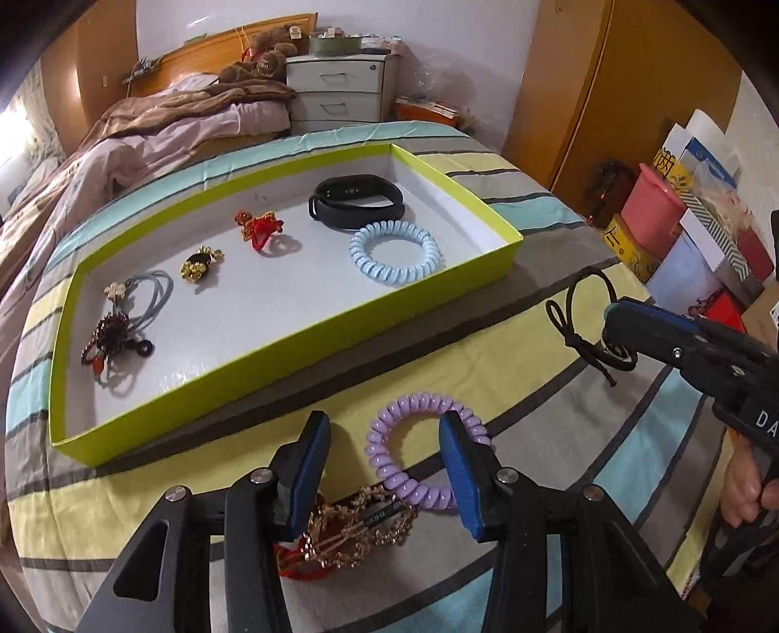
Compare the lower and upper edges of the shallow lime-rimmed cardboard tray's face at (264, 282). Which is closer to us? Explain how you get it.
Normal (right, down, forward): (0.09, -0.59, -0.81)
Result: lower

